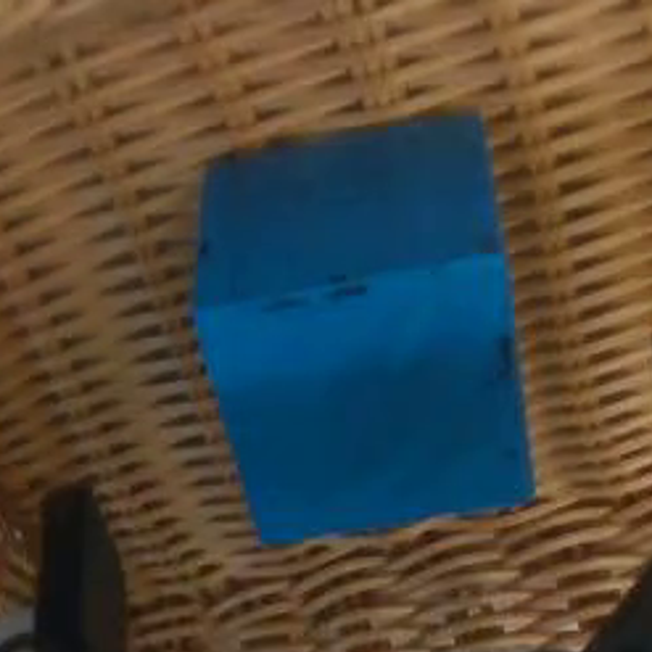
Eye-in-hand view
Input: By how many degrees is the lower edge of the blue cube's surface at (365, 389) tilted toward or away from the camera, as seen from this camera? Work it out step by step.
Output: Normal (right, down, forward): [-0.03, 0.59, -0.81]
Result: Away from the camera by 38 degrees.
